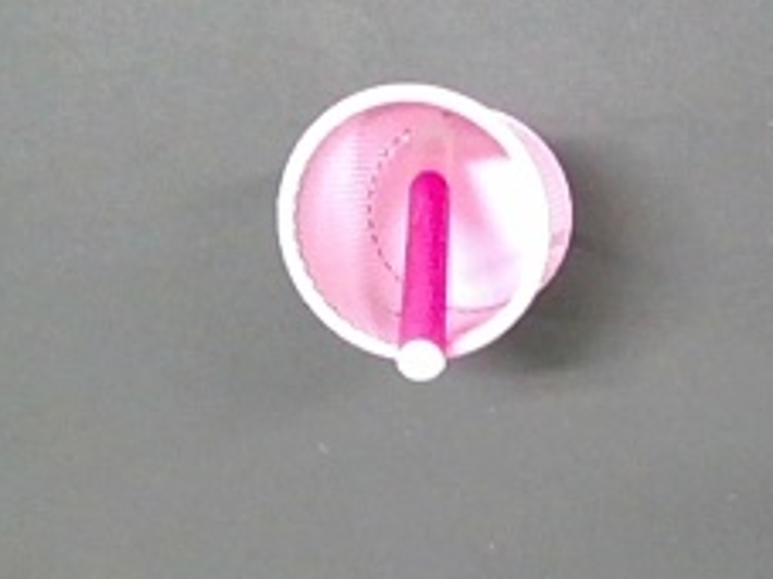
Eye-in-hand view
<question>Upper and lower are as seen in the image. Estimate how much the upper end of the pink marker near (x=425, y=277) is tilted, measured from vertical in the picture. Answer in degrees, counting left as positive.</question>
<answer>-3</answer>
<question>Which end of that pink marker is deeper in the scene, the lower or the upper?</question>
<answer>upper</answer>
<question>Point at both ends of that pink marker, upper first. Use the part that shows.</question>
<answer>(x=431, y=171) and (x=419, y=380)</answer>
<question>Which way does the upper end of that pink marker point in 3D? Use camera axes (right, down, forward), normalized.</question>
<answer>[0.07, -0.67, 0.74]</answer>
